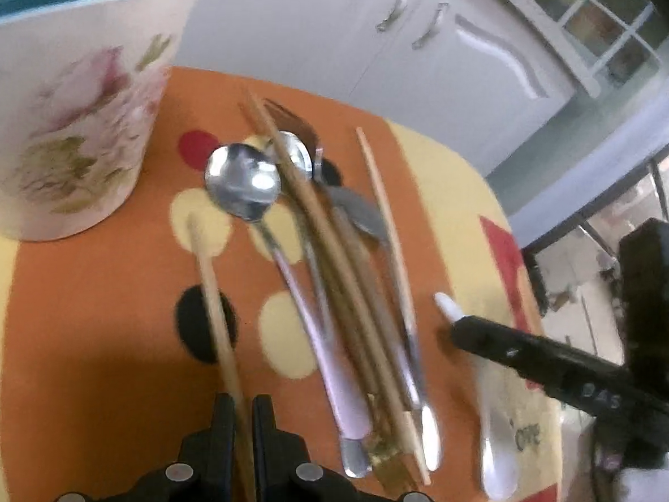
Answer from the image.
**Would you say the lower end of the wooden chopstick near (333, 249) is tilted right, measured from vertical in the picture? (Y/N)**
Y

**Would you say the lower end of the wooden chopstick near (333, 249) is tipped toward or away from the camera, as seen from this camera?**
toward

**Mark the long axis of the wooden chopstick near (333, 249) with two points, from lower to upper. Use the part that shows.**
(401, 417) and (245, 91)

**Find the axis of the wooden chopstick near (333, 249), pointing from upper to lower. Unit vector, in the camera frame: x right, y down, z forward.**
[0.41, 0.87, -0.28]

